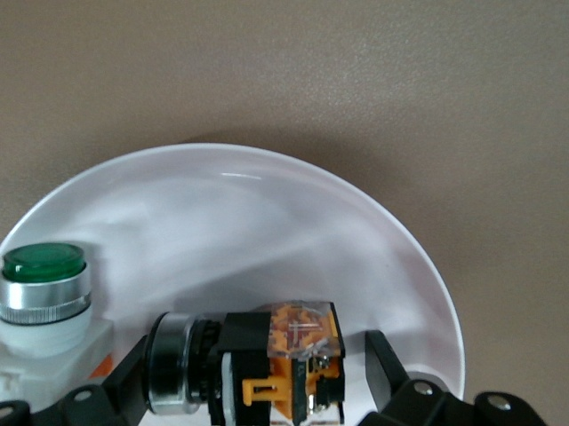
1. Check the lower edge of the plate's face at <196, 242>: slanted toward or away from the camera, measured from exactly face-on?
Away.
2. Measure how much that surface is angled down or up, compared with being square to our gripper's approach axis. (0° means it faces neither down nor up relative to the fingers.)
10 degrees down.
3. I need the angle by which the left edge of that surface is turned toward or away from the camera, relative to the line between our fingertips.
0 degrees.
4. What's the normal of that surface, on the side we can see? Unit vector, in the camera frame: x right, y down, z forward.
x=0.01, y=0.28, z=-0.96
